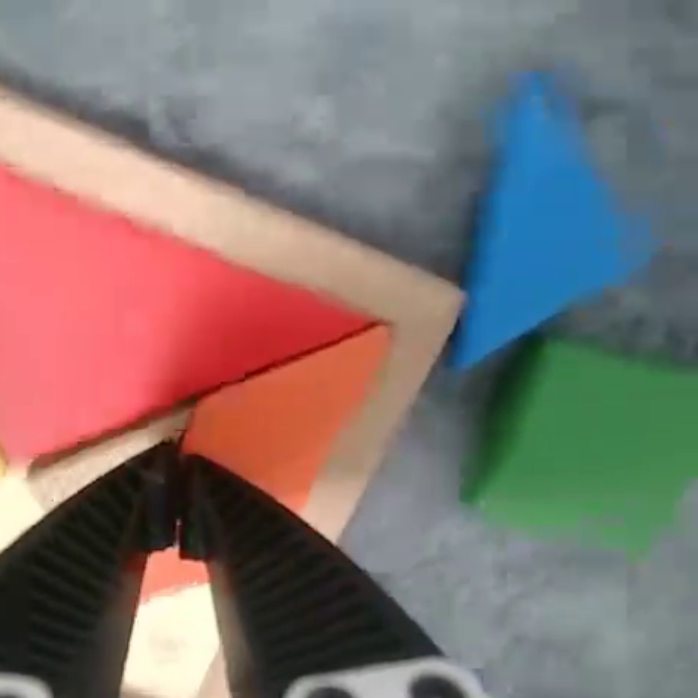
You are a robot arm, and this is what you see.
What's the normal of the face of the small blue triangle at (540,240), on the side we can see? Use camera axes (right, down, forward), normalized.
x=0.10, y=0.34, z=-0.94
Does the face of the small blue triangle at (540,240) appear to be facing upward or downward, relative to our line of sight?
Down.
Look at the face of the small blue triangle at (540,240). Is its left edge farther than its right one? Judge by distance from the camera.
No.
